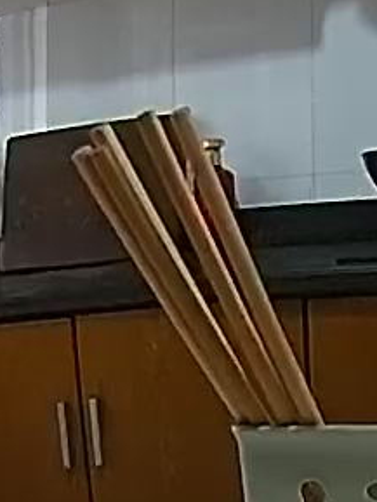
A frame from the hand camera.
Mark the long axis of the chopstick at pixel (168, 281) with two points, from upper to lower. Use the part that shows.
(86, 135) and (254, 426)

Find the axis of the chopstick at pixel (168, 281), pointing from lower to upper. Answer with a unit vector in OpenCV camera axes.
x=-0.49, y=-0.85, z=-0.19

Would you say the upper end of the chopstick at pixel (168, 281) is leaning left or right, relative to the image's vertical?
Left

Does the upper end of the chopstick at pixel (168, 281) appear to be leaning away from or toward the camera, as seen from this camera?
Toward the camera

